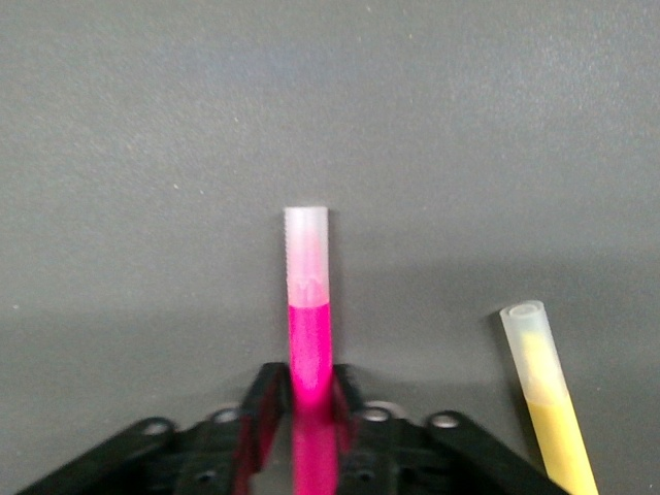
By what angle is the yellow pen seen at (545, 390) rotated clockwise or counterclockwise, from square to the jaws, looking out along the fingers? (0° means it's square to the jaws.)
Counterclockwise by 17 degrees
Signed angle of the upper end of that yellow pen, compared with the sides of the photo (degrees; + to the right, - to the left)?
-17
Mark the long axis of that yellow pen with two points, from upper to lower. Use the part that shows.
(519, 302) and (577, 494)
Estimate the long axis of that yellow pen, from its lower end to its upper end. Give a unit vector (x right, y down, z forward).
[-0.31, -0.95, -0.02]
